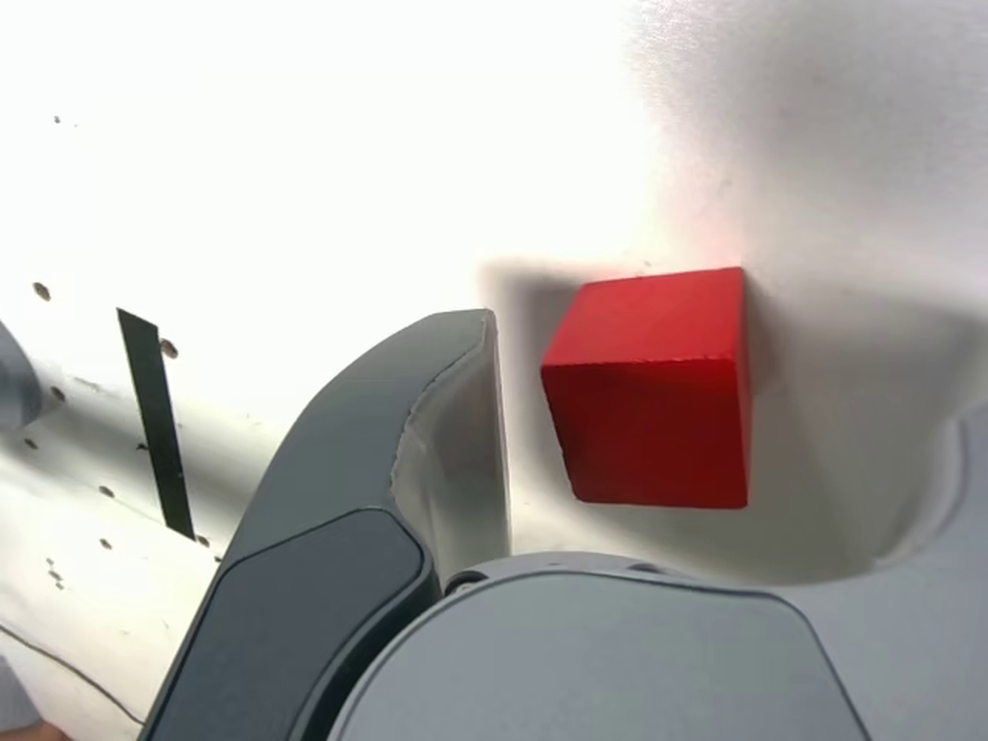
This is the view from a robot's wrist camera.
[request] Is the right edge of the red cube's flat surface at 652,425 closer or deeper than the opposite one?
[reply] closer
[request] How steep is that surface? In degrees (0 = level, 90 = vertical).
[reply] 1°
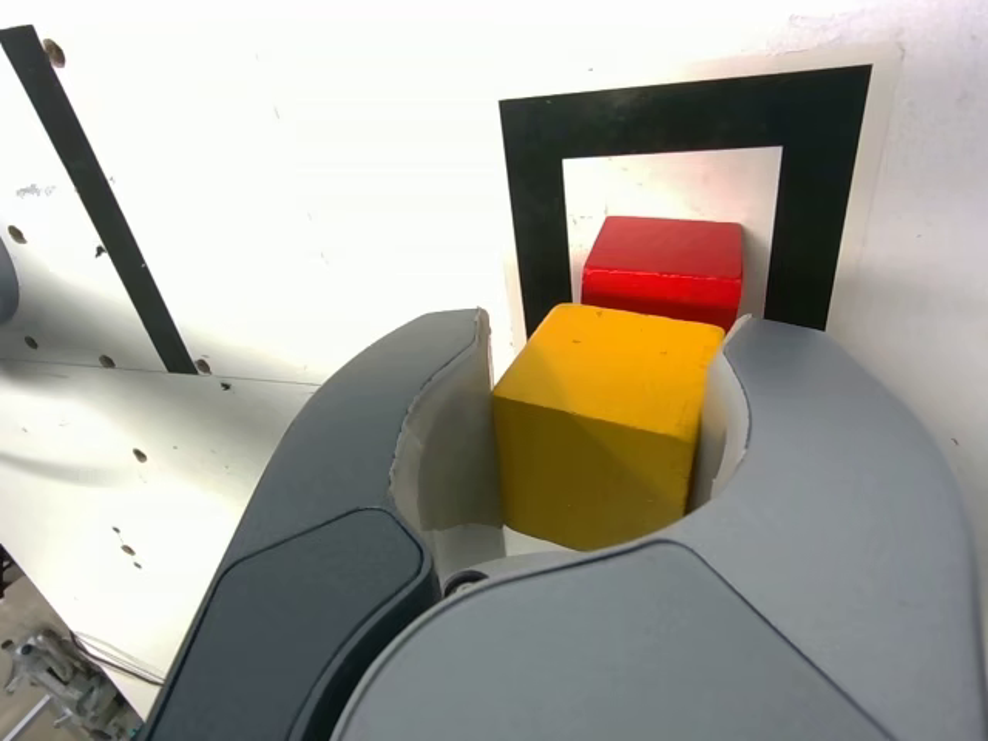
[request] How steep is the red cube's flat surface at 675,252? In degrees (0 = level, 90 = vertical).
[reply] 89°
